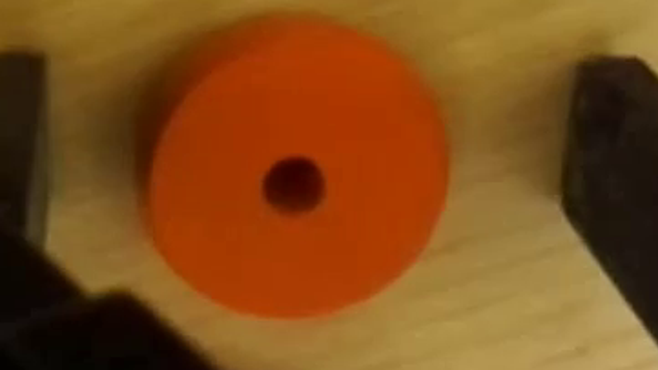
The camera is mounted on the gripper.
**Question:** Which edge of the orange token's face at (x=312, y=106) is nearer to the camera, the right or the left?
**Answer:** The left edge

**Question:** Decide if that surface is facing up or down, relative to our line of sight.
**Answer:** Down

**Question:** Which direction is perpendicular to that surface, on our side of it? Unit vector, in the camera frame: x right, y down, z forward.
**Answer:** (0.20, 0.40, -0.90)

